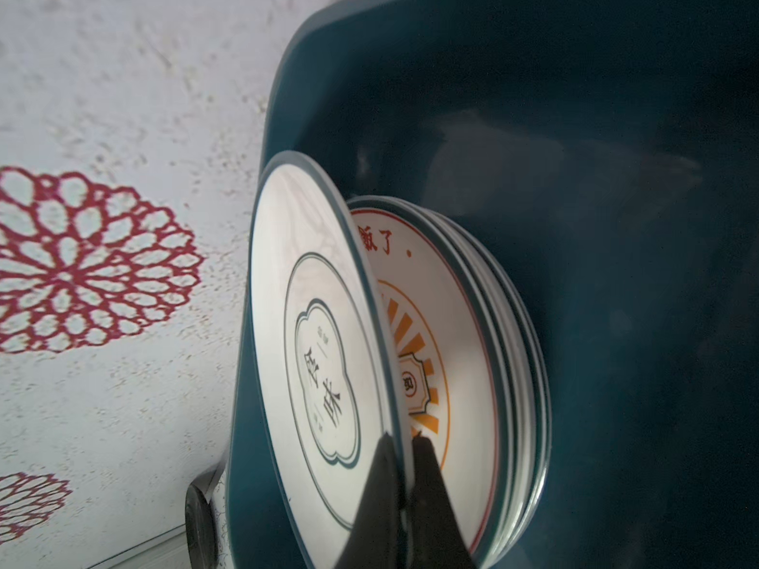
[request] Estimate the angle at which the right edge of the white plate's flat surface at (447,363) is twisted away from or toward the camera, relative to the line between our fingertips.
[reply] Toward the camera by 51°
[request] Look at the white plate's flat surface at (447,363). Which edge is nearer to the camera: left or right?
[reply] The right edge
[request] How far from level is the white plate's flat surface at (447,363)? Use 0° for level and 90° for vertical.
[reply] 6°
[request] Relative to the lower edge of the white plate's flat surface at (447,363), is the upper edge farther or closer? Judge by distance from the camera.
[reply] Closer
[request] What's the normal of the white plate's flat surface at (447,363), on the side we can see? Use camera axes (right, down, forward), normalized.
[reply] [-0.82, 0.10, -0.57]
